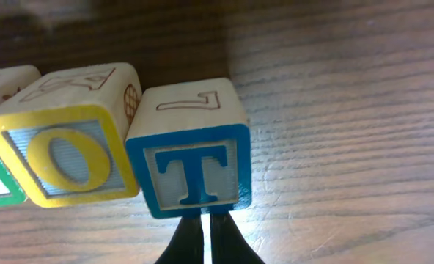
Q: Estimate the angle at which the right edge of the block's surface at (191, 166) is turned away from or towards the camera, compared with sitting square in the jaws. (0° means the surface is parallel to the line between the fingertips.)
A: Away by 3°
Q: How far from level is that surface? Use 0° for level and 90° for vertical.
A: 1°
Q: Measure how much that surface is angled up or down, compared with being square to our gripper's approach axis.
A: Down by 6°
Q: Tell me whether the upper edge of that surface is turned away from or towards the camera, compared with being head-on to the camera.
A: Towards
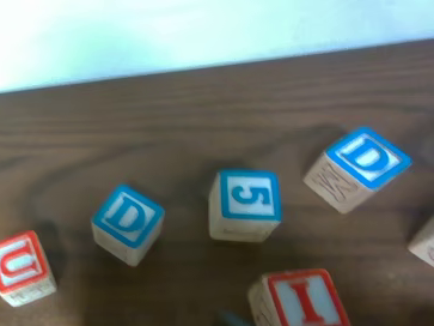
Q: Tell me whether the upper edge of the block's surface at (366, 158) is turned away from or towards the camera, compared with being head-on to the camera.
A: Away
